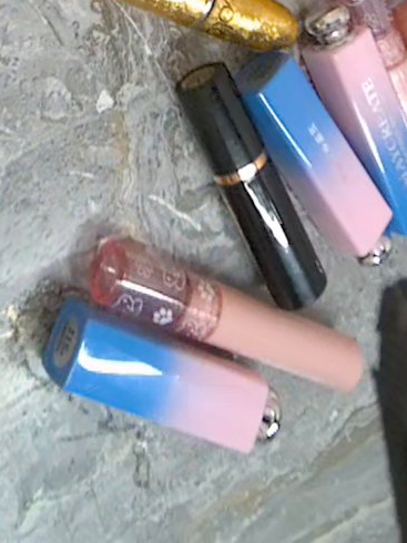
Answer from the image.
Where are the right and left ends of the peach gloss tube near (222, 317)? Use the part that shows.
(364, 370) and (91, 268)
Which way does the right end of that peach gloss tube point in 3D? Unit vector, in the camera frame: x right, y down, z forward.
[0.80, 0.26, 0.54]
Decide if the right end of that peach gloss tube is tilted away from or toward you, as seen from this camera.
Away.
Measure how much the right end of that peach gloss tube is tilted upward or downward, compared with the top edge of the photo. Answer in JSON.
{"direction": "down", "degrees": 20}
